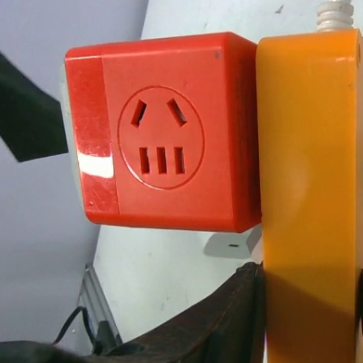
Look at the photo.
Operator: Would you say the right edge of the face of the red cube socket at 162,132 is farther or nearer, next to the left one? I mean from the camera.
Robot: nearer
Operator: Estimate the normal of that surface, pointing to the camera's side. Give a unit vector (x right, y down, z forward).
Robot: [-0.54, 0.11, -0.84]
